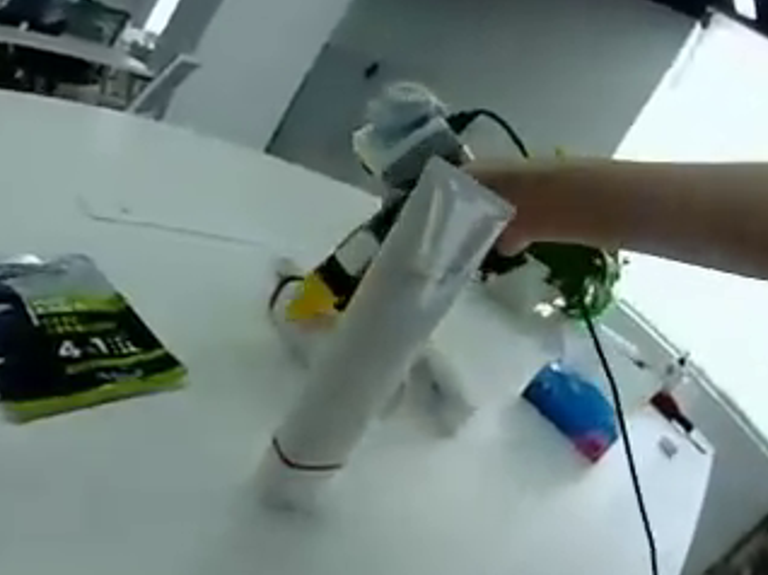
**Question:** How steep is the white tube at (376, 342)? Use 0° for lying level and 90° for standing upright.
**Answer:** 88°

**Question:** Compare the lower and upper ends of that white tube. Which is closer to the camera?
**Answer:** upper

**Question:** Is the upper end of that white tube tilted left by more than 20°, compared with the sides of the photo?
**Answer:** no

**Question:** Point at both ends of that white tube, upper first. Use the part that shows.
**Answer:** (474, 179) and (277, 506)

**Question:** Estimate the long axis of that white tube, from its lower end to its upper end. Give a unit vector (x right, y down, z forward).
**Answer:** [0.49, -0.84, -0.25]

